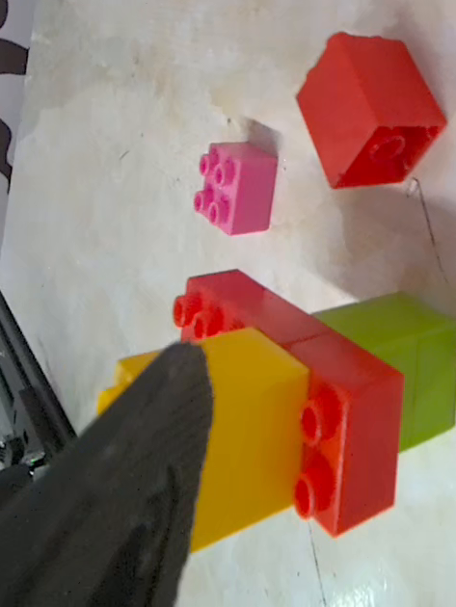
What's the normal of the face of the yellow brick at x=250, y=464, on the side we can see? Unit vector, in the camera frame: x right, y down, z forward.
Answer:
x=0.43, y=0.27, z=-0.86
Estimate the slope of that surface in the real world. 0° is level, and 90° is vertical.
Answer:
88°
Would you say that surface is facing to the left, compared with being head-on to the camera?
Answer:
no
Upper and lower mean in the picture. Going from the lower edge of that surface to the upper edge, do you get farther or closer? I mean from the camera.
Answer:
closer
